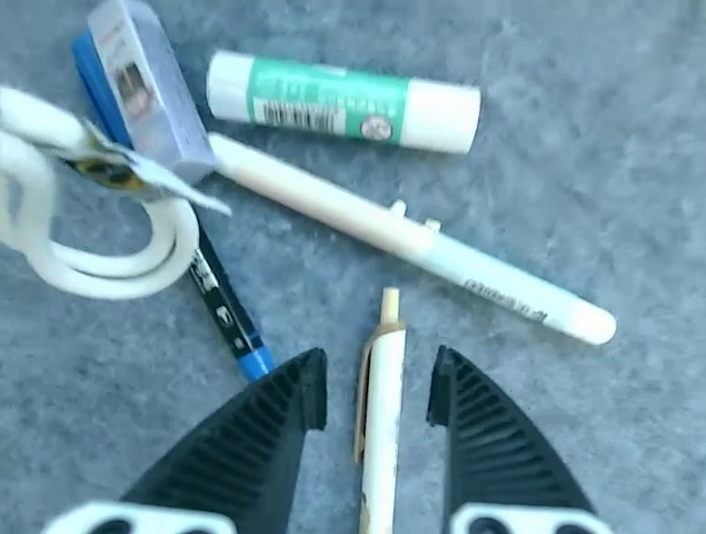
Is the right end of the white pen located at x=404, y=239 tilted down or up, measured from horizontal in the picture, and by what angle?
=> down by 25 deg
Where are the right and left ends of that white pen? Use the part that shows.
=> x=613, y=335 and x=205, y=146
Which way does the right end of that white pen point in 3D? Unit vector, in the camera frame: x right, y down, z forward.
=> (0.90, 0.42, -0.05)
